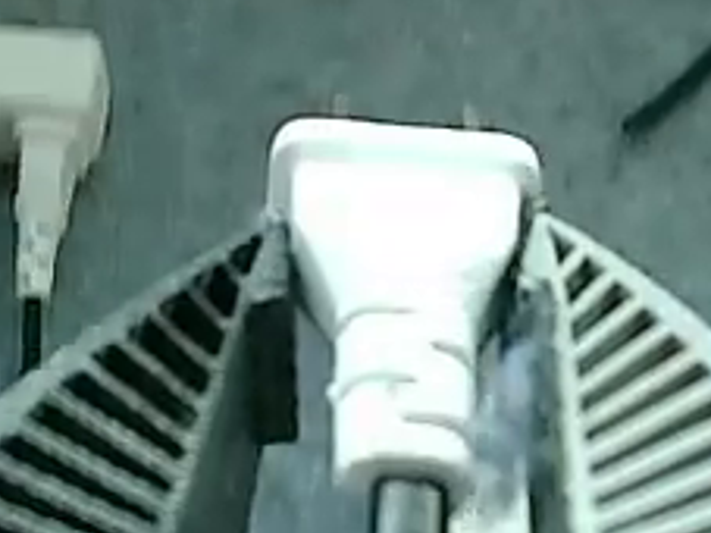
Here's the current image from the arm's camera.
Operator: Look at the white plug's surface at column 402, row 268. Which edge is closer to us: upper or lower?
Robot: lower
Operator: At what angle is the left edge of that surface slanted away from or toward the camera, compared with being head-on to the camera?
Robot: away by 2 degrees
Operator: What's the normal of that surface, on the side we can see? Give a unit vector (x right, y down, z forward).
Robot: (-0.05, -0.57, -0.82)
